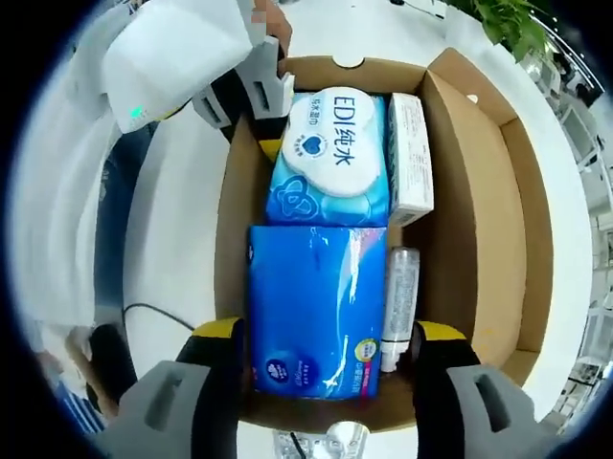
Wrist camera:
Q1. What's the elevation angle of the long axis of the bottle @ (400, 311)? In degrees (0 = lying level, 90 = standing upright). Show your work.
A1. Ends: lower (388, 373); upper (406, 247)
Axis, upper to lower (right, down, forward): x=-0.11, y=0.98, z=-0.17
Up: x=-0.15, y=-0.17, z=-0.97
Result: 1 degree

